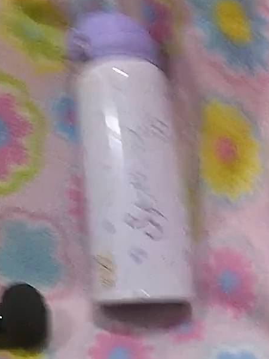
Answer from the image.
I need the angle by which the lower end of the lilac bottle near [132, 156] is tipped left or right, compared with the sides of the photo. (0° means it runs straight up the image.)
Right by 6°.
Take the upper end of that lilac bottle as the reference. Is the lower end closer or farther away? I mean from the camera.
Closer.
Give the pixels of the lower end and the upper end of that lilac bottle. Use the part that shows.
[141, 304] and [110, 10]
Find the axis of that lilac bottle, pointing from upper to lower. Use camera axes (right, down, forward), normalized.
(0.07, 0.94, -0.33)
